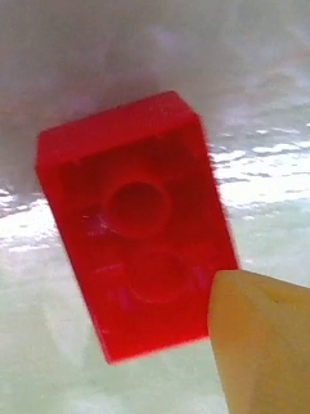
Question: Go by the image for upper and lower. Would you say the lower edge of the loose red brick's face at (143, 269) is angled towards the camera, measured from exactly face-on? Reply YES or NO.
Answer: NO

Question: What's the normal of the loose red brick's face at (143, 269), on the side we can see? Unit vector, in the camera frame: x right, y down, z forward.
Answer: x=0.16, y=0.41, z=-0.90

